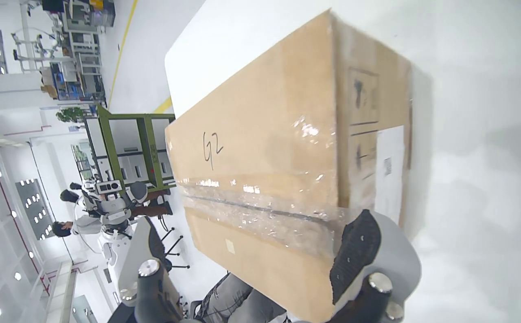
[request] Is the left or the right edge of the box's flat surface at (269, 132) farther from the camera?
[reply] left
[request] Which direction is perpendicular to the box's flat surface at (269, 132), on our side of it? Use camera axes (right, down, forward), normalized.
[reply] (-0.73, 0.15, -0.66)
